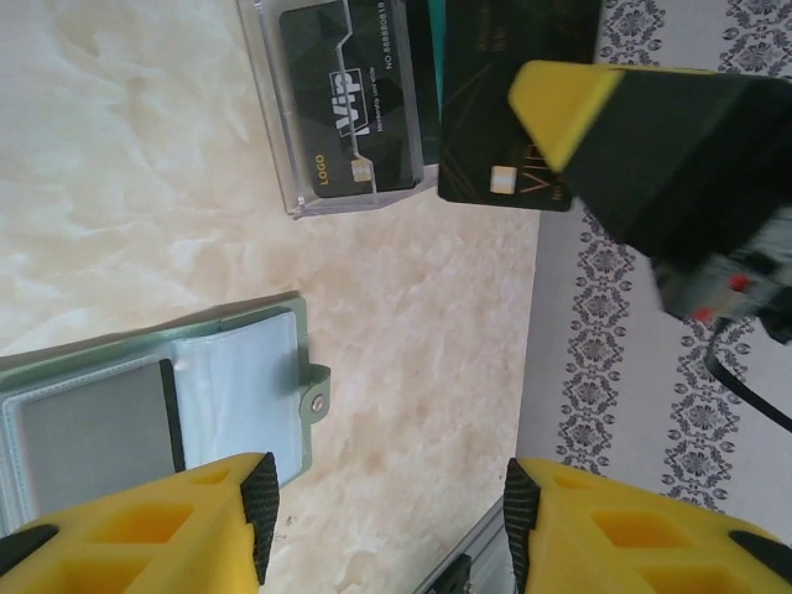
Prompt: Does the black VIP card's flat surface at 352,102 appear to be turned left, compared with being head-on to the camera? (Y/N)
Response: Y

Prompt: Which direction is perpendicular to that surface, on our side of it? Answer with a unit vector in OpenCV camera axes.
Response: x=-0.20, y=0.42, z=-0.89

